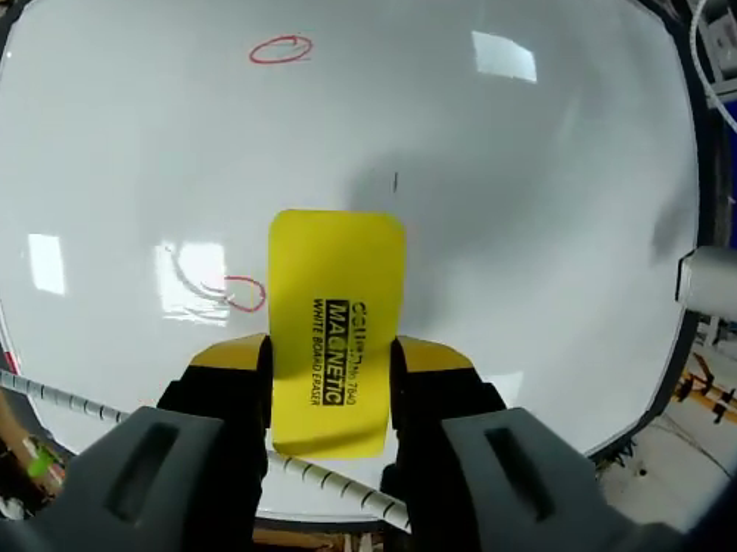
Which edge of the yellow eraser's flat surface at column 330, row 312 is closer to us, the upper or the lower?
the upper edge
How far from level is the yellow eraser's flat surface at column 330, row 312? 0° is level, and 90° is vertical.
9°
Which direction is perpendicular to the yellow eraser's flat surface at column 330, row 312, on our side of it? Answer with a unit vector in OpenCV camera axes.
x=0.11, y=0.10, z=-0.99
